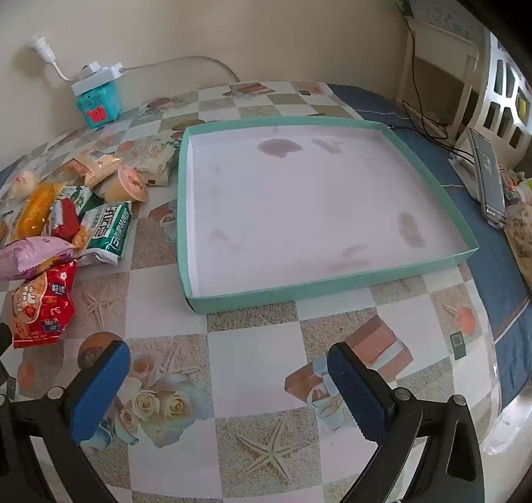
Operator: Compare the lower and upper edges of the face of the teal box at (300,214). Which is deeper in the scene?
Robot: Upper
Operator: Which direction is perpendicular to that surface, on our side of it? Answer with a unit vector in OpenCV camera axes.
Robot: (0.04, -0.54, -0.84)
